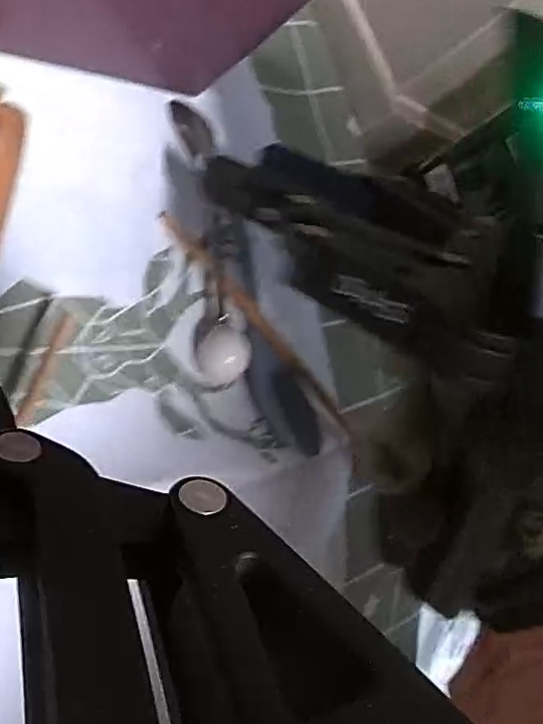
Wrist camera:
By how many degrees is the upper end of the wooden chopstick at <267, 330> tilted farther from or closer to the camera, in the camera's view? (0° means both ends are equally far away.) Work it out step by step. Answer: Ends: upper <161, 214>; lower <363, 449>
Axis, lower to upper (right, down, forward): [-0.59, -0.63, -0.50]
Result: 30° closer
